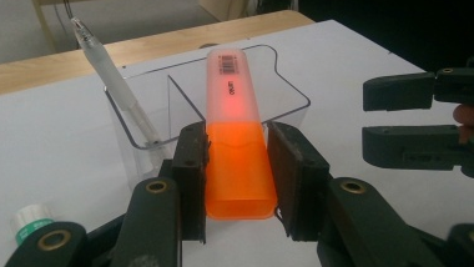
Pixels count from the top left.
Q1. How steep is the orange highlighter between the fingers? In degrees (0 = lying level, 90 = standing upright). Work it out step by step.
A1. Ends: upper (228,49); lower (241,219)
Axis, lower to upper (right, down, forward): (-0.06, -0.70, 0.71)
Up: (0.15, -0.69, -0.71)
Result: 1 degree

